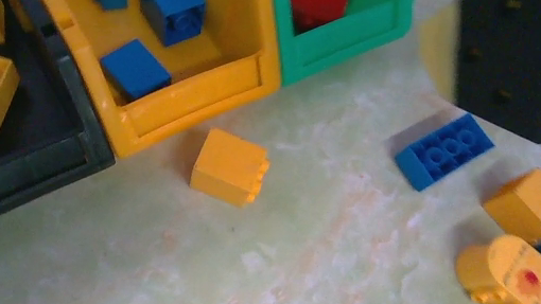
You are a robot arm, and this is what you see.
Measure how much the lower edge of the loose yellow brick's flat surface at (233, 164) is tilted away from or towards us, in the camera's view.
Towards us by 24°.
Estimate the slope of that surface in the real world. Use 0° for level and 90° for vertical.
0°.
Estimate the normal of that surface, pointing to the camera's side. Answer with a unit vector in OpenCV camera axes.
x=0.26, y=-0.43, z=-0.86
